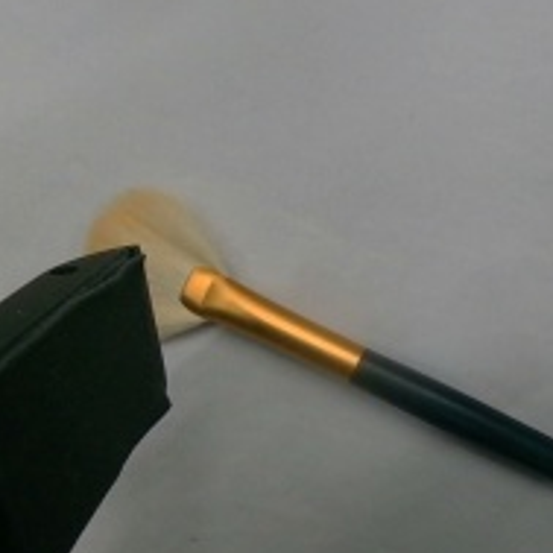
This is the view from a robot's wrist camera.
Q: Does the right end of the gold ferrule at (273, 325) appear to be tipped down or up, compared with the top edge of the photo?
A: Down
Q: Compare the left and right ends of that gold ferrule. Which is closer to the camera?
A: Right
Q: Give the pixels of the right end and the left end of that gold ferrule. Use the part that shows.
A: (358, 365) and (185, 283)
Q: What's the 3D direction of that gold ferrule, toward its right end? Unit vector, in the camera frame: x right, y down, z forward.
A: x=0.88, y=0.42, z=-0.23
